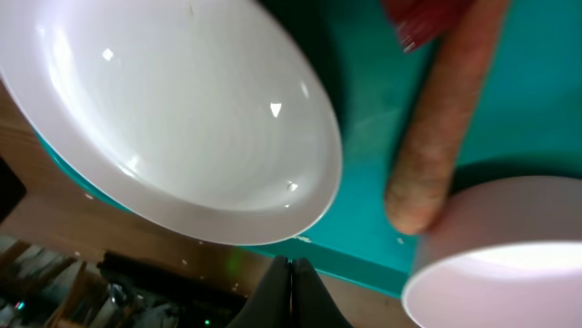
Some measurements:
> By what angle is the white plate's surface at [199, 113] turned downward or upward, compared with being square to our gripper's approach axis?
down by 18°
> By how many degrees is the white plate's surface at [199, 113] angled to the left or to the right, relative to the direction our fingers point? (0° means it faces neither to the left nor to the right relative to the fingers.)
left by 14°
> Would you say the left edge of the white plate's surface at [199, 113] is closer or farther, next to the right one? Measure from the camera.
farther
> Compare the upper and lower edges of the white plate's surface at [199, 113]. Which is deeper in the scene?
lower
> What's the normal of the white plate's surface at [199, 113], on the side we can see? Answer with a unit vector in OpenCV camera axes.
x=-0.24, y=0.67, z=-0.70
